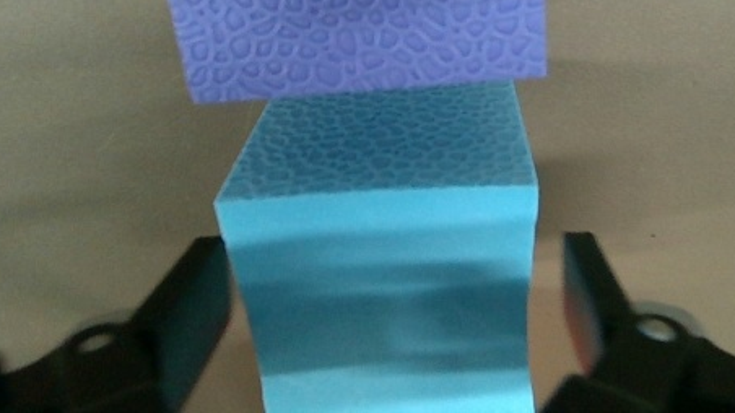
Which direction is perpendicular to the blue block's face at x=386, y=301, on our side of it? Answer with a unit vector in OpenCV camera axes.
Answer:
[-0.11, 0.57, -0.81]
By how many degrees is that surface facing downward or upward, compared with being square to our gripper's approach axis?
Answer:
downward by 12 degrees
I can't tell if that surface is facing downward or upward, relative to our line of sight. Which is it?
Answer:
downward
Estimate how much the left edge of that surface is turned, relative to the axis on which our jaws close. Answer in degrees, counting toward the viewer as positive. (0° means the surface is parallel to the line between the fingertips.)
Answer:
-1
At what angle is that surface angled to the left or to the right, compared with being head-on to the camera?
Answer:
to the left by 6 degrees
